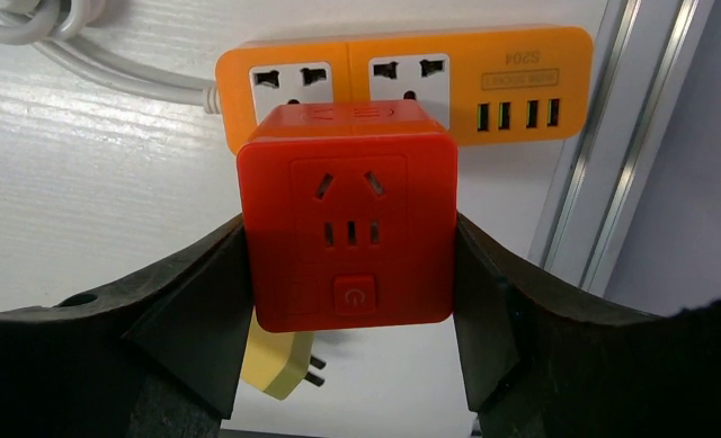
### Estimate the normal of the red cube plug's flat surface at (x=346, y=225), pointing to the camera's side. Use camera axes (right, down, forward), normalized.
[0.05, 0.35, -0.94]

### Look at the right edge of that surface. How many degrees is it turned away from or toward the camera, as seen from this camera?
1 deg away

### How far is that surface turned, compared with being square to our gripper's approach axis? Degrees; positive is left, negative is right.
-6

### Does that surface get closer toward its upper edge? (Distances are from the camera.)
Yes

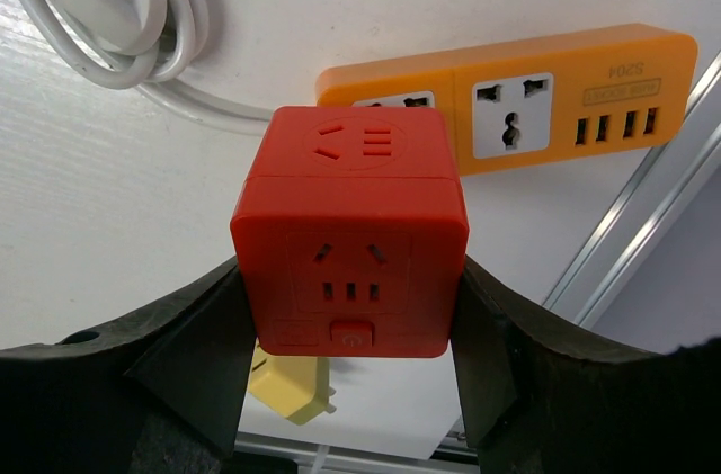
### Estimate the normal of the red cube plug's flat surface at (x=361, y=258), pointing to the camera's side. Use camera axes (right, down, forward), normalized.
[-0.03, 0.61, -0.79]

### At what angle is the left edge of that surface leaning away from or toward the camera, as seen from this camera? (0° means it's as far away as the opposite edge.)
2 deg away

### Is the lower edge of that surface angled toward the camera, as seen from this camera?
No

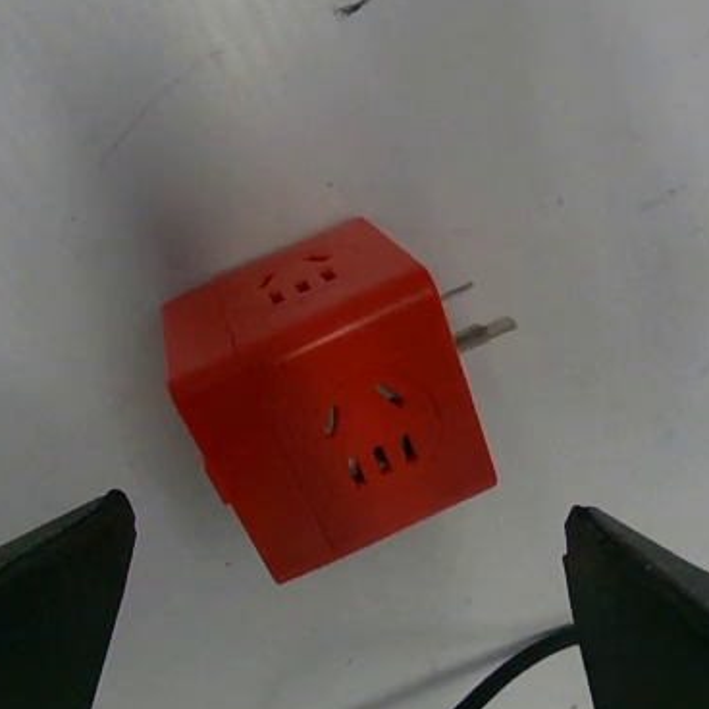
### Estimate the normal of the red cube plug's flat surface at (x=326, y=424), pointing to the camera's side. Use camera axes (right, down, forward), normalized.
[0.22, 0.37, -0.90]

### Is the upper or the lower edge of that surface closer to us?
Upper

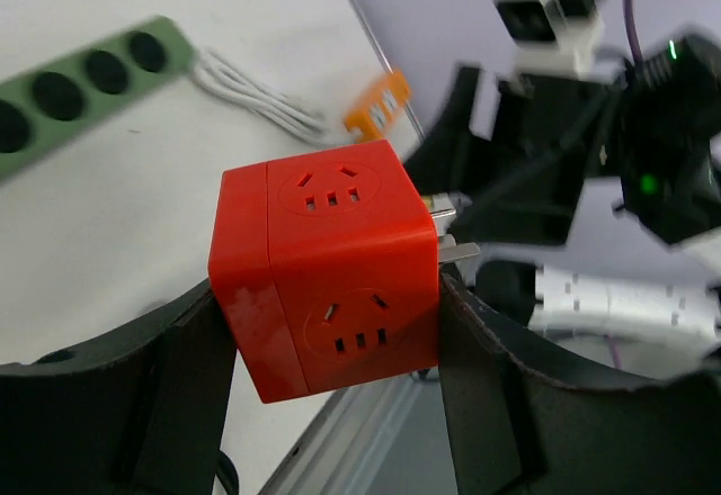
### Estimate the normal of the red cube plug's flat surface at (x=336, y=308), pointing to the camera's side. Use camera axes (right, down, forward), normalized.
[0.16, 0.57, -0.80]

